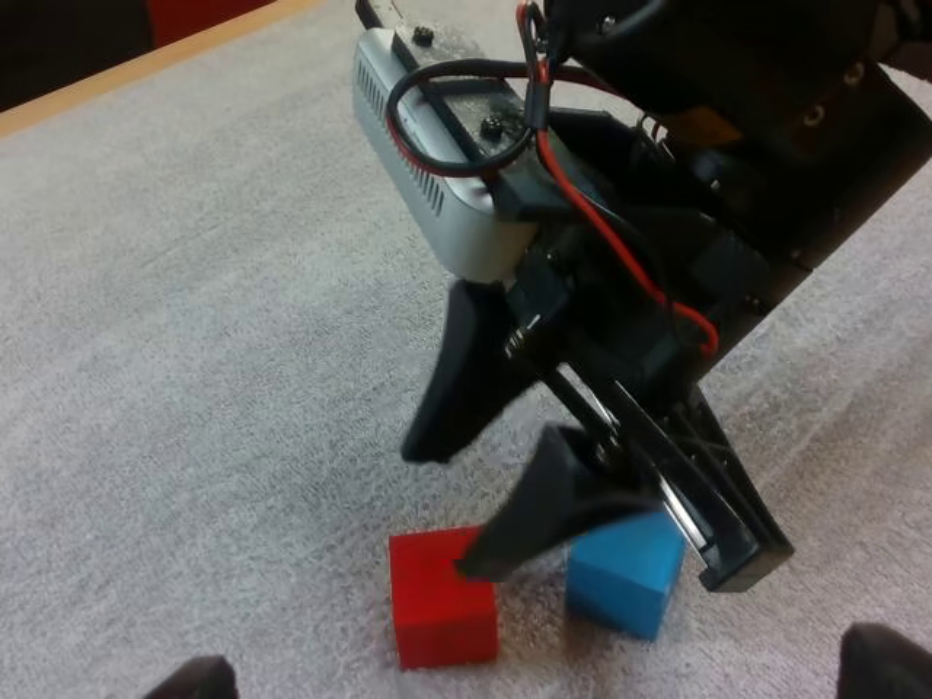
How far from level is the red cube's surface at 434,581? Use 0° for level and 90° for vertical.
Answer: 2 degrees
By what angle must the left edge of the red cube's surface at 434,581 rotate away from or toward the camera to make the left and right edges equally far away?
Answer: Turn it toward the camera by 6 degrees
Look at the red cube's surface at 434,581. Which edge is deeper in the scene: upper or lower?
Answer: Upper
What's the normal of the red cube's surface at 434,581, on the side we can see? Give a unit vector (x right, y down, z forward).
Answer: x=-0.07, y=-0.66, z=-0.74
